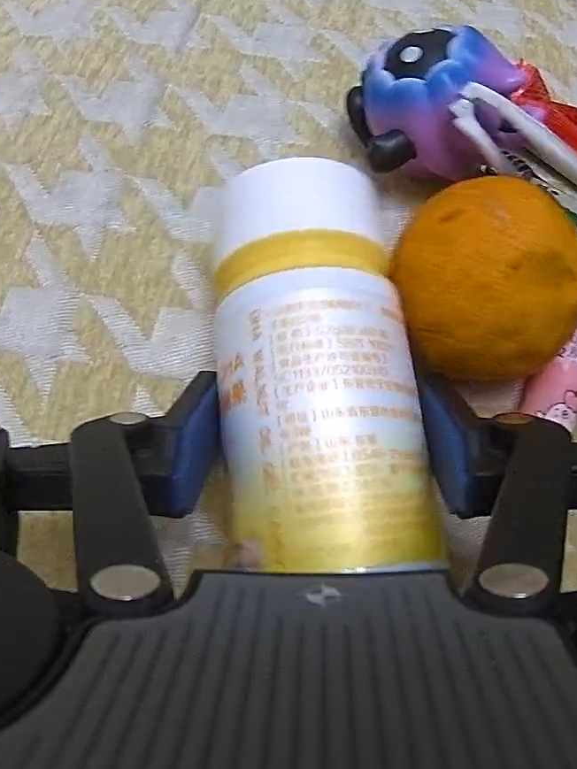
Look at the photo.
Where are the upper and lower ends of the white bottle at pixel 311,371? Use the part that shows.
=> 293,158 and 331,582
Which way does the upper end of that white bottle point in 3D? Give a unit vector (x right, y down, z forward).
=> (-0.06, -0.93, 0.36)
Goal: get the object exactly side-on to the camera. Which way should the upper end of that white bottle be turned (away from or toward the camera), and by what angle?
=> Turn it 25° toward the camera
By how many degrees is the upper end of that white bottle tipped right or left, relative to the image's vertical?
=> 5° left
